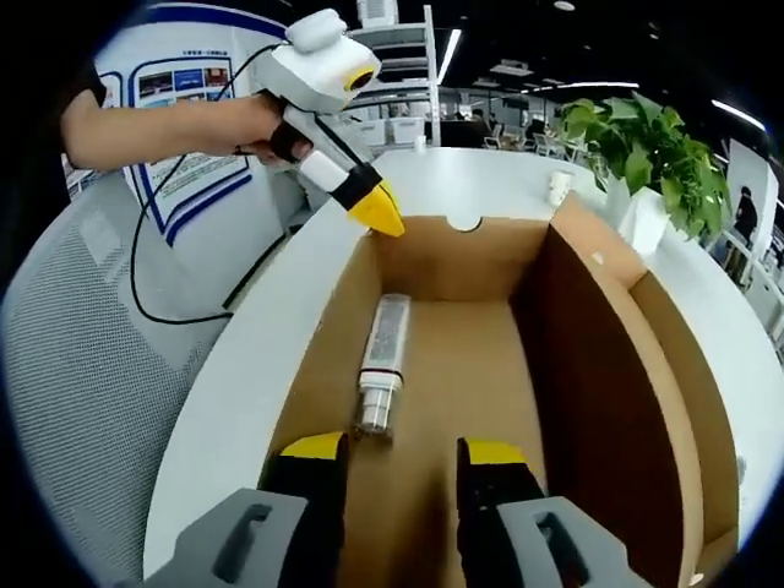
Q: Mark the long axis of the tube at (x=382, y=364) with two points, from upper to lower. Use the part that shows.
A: (x=395, y=293) and (x=370, y=434)
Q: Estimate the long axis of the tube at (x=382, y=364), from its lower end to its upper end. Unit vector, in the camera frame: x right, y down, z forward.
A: (0.14, -0.69, 0.71)
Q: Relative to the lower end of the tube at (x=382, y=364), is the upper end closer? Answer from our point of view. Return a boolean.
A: False
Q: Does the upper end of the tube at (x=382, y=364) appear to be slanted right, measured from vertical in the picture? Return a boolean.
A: True
